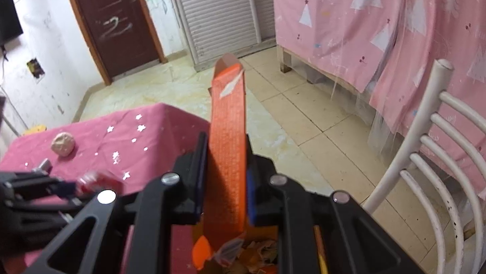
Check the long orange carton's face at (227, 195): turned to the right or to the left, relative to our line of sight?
left

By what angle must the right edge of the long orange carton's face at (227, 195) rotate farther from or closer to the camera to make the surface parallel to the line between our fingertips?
turn it 27° farther from the camera

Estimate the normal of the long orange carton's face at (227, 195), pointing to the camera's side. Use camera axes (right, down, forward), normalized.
(-0.37, -0.29, -0.88)

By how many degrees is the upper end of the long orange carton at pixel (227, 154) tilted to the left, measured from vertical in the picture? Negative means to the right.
-2

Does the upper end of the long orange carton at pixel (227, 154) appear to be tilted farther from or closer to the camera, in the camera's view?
farther

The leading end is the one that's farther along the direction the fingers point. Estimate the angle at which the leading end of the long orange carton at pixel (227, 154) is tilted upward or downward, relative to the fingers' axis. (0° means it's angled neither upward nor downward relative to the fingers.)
39° up

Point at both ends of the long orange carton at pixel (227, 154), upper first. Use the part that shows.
(231, 54) and (222, 251)

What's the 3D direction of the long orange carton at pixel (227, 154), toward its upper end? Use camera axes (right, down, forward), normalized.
(0.00, -0.92, 0.40)

